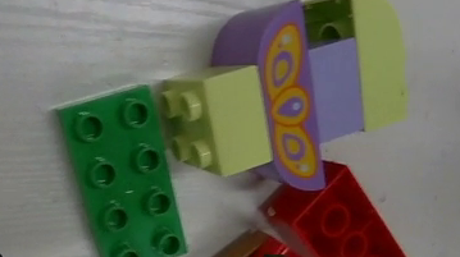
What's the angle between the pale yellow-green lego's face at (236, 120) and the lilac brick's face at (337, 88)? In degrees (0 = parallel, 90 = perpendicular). 3°
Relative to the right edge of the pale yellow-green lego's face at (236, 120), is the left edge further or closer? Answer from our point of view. closer
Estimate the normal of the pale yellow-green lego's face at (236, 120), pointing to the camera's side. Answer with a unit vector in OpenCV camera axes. [0.45, 0.11, -0.89]
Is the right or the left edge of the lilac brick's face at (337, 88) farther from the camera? right
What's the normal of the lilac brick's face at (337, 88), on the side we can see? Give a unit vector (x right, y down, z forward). [0.49, 0.10, -0.87]
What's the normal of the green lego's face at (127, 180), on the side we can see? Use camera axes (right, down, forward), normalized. [0.47, 0.09, -0.88]
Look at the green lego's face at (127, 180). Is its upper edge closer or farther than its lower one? closer
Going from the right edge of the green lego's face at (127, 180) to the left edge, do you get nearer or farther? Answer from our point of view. nearer
